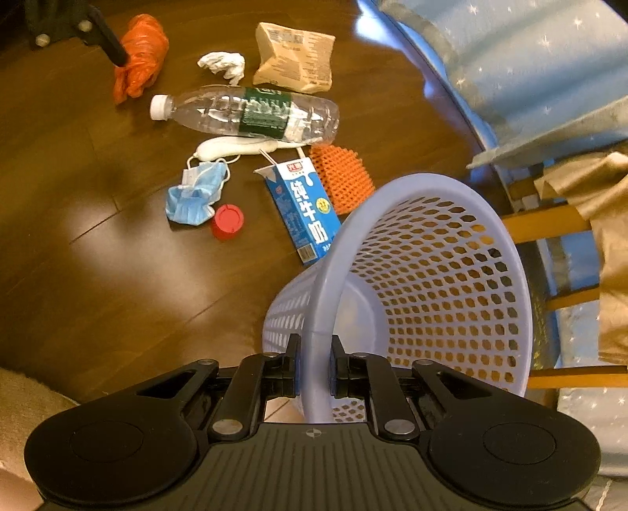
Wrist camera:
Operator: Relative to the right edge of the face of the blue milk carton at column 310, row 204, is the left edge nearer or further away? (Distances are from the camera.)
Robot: nearer
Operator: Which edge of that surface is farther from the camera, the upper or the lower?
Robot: upper
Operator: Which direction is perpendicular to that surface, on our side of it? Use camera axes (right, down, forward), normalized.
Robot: (0.45, -0.21, -0.86)
